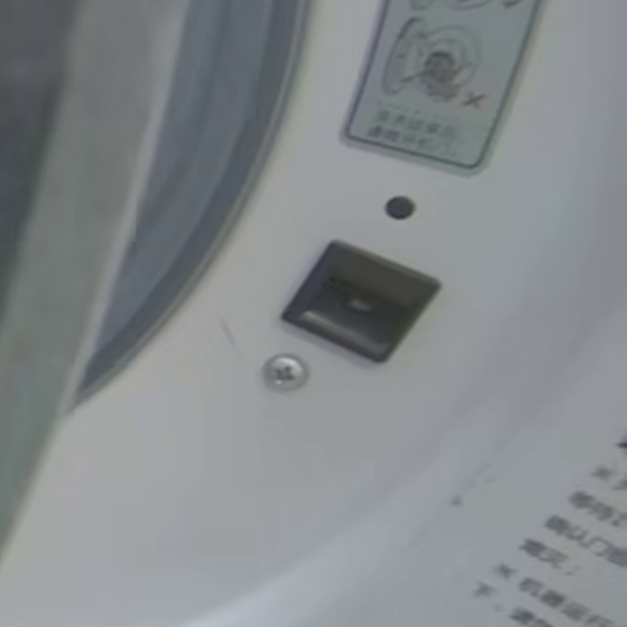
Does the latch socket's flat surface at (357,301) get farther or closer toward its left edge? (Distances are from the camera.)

Farther

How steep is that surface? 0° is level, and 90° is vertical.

89°

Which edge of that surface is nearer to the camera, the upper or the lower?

The upper edge

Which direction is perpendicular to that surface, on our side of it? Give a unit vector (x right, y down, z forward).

[-0.22, 0.18, -0.96]

